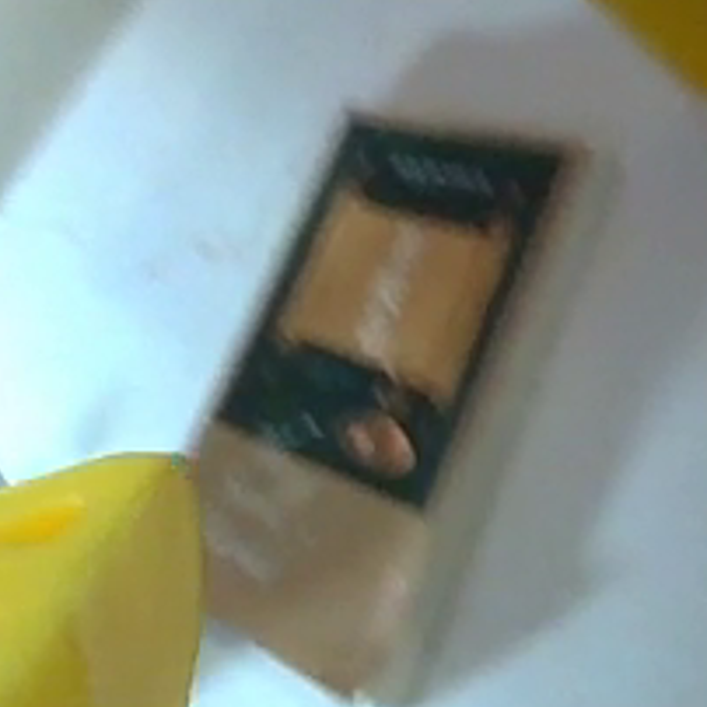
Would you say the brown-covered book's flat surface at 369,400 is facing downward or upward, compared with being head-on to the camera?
up
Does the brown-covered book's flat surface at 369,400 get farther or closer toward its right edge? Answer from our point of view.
closer
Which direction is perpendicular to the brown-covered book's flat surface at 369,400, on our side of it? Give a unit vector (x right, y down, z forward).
x=-0.66, y=-0.33, z=-0.67
